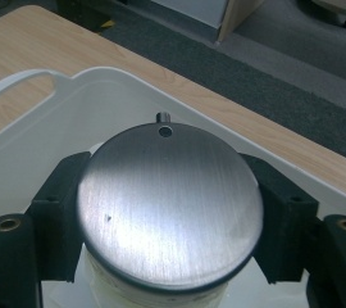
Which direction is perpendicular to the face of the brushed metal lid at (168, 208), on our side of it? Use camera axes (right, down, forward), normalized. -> (0.10, -0.57, -0.82)
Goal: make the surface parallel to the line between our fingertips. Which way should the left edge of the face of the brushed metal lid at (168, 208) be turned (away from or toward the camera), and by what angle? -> Turn it toward the camera by 1°
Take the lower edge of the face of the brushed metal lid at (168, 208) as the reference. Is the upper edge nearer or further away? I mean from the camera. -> Further away
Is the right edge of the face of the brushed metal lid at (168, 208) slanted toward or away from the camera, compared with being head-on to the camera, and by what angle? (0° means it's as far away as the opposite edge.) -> Away from the camera by 6°
